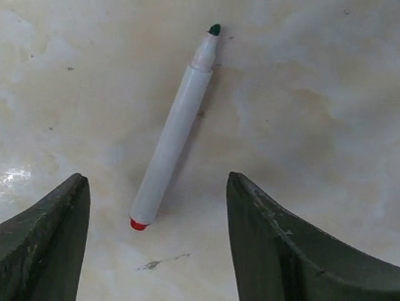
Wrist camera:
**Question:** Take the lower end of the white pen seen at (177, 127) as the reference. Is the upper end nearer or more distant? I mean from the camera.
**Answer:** nearer

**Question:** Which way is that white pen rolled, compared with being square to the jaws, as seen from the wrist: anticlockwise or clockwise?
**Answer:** clockwise

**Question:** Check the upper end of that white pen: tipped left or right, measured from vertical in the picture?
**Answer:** right

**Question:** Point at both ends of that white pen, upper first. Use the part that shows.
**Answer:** (217, 24) and (137, 230)

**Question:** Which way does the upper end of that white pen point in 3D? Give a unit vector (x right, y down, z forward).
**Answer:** (0.35, -0.81, -0.48)

